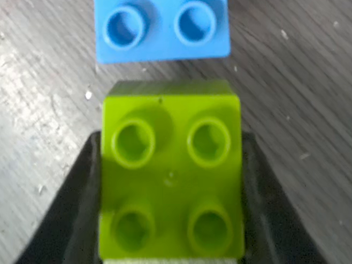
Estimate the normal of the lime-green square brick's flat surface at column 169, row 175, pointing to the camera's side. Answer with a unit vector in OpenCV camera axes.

x=-0.09, y=0.24, z=-0.97

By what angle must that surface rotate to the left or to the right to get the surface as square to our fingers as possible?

Turn it to the right by 5 deg

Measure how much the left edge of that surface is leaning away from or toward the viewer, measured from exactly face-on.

Away from the viewer by 6 deg

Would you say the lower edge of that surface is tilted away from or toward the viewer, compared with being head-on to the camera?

Away from the viewer

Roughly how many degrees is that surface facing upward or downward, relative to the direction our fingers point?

Upward by 38 deg

